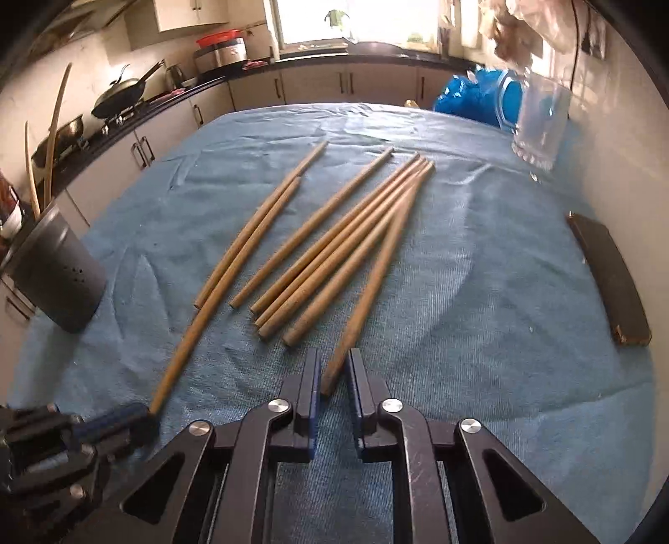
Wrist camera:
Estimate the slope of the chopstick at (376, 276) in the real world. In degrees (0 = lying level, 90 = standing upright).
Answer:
0 degrees
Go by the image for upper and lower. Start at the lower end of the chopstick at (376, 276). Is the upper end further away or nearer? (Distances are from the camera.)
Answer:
further away
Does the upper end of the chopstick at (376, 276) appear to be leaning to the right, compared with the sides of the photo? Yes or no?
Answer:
yes
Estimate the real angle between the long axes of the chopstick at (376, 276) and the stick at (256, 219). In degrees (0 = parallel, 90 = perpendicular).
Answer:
6 degrees
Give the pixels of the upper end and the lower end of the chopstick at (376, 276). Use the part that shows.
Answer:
(425, 158) and (321, 393)
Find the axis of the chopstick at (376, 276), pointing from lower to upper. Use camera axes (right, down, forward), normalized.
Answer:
[0.42, -0.72, 0.55]
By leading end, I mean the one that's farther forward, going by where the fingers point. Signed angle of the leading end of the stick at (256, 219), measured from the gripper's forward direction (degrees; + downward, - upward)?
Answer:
-41
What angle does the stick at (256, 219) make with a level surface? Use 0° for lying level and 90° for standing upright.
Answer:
0 degrees
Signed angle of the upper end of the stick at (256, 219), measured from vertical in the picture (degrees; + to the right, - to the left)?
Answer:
38
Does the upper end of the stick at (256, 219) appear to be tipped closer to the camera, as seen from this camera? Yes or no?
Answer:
no
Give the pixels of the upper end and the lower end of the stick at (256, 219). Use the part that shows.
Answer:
(326, 139) and (195, 306)
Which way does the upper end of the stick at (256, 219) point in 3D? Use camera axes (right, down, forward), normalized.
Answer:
[0.32, -0.75, 0.59]
